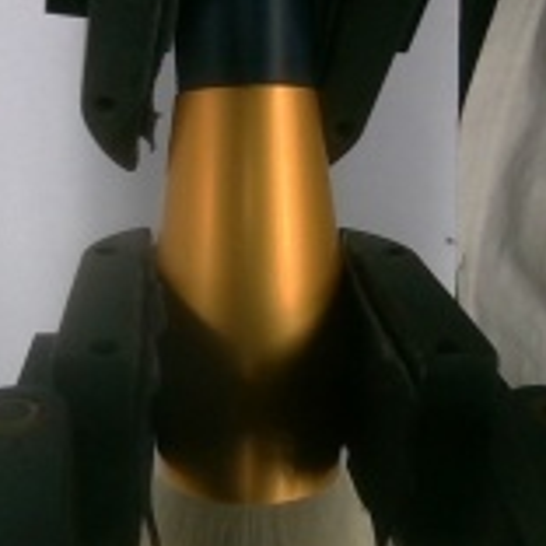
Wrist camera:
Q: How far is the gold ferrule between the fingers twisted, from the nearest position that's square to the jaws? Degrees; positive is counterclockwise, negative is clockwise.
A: -1
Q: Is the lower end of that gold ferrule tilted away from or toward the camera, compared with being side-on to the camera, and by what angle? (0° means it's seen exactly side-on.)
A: 4 degrees away from the camera
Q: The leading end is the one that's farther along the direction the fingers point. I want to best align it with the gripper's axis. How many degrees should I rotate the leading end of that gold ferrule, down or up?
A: Turn it 72 degrees down
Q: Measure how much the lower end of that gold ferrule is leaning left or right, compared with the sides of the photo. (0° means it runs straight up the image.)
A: 1 degree left
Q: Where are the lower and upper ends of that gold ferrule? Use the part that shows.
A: (245, 502) and (251, 85)
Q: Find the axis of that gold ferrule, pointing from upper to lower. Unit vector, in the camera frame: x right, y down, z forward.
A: (-0.02, 1.00, 0.03)
